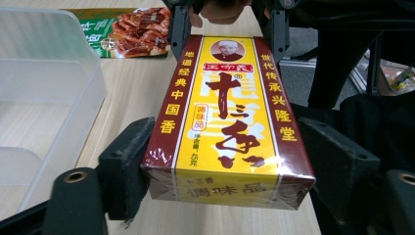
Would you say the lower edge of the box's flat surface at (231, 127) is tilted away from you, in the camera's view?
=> No
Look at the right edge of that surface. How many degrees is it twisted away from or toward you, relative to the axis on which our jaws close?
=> Toward me by 1°
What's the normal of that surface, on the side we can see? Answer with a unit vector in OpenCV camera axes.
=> (-0.01, -0.70, -0.71)
